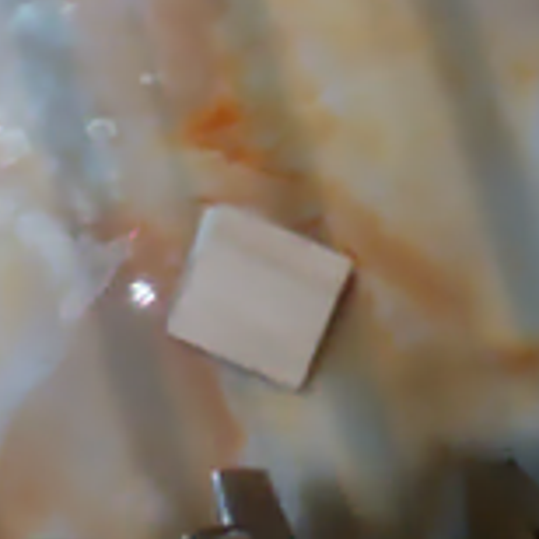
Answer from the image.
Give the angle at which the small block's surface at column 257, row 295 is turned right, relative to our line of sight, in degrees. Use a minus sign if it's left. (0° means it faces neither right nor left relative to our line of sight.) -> 5
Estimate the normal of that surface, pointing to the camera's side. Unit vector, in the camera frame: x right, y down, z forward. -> x=0.09, y=0.01, z=-1.00
